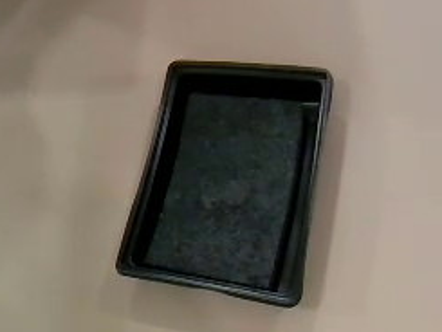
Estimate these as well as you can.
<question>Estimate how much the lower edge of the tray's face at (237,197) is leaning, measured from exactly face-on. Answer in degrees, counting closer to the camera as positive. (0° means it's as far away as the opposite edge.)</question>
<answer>29</answer>
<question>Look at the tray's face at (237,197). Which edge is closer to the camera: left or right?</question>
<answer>the right edge</answer>
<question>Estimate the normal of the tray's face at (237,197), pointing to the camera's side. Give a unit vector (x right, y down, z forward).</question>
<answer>x=-0.22, y=-0.50, z=-0.84</answer>
